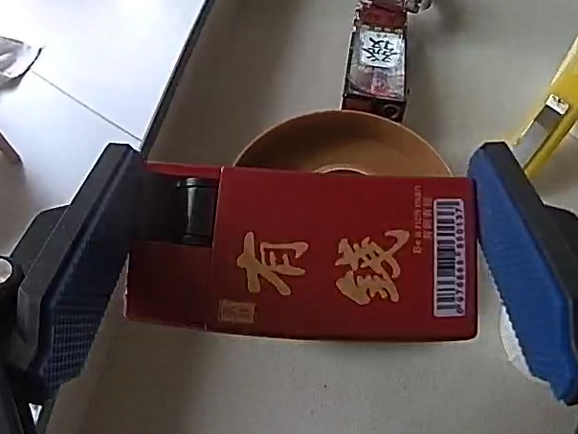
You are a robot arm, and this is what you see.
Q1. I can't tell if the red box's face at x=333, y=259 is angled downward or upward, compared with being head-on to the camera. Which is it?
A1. upward

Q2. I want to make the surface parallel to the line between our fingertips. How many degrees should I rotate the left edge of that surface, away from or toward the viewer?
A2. turn it toward the viewer by 1 deg

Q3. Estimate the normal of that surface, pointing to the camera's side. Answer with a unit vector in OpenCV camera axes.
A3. x=-0.03, y=-0.21, z=-0.98

